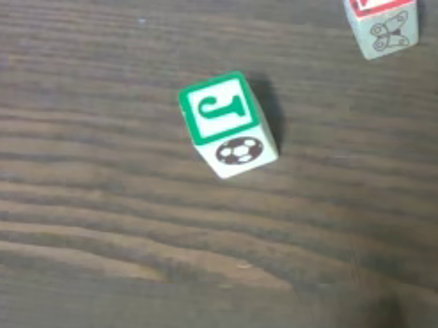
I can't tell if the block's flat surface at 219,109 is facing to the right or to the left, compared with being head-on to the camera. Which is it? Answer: Left
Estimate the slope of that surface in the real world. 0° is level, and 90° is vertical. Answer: 1 degree
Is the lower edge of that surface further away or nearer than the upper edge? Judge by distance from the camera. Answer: Nearer
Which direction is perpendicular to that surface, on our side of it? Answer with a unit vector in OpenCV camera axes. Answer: x=-0.33, y=-0.44, z=-0.84
